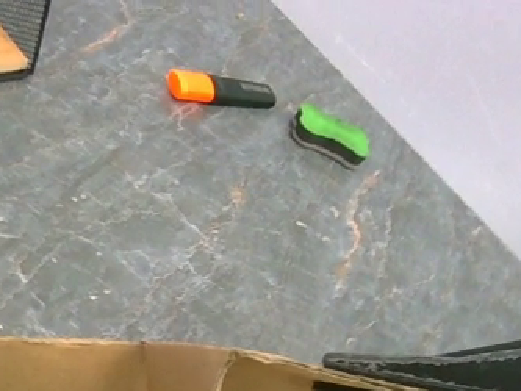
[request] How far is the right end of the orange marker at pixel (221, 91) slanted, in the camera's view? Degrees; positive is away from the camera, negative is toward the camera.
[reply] 37
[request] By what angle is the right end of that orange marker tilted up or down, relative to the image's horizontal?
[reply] down by 8°
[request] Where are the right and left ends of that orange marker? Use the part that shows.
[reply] (276, 98) and (167, 83)
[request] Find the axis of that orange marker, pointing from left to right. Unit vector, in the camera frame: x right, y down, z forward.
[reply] x=0.76, y=0.03, z=0.65
